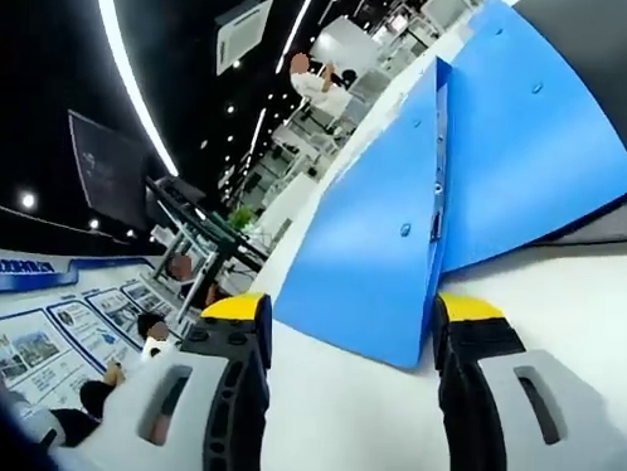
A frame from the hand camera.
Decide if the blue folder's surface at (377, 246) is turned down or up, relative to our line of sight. Up
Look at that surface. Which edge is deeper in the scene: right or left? Left
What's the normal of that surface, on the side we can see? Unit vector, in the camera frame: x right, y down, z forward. x=-0.91, y=-0.34, z=-0.22
